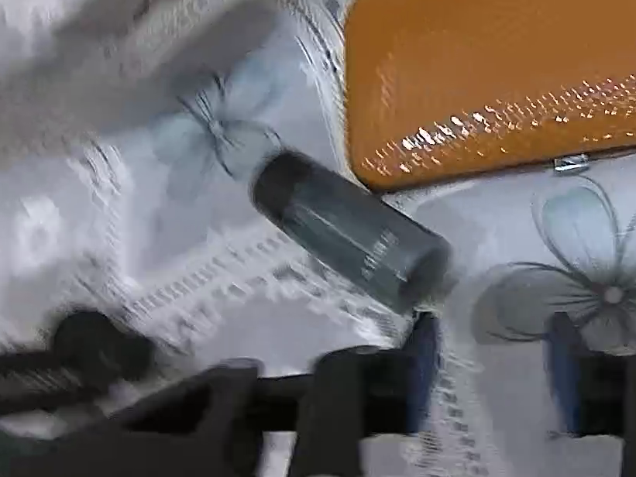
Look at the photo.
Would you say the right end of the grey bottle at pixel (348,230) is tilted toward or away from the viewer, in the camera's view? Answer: toward
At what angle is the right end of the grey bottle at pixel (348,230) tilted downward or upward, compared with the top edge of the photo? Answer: 36° down
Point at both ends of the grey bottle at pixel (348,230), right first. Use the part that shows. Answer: (436,291) and (263,166)
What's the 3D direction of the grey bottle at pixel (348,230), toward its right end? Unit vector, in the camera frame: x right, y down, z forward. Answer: [0.69, 0.51, -0.51]
